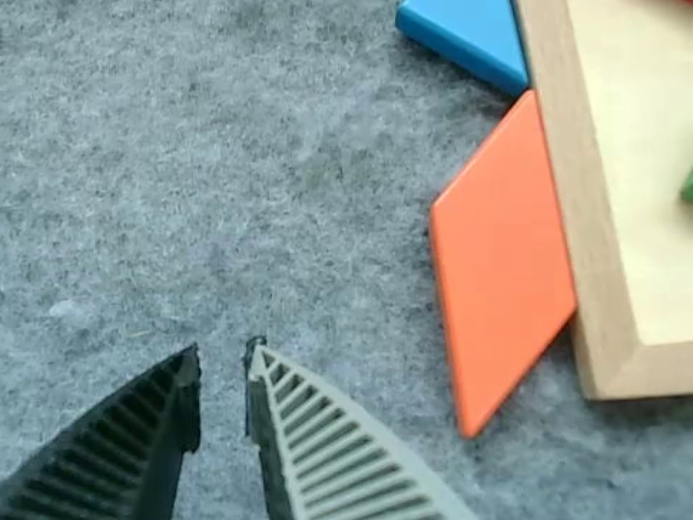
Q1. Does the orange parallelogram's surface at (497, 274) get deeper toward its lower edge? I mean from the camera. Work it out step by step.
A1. Normal (right, down, forward): x=0.00, y=-0.22, z=-0.97
Result: No

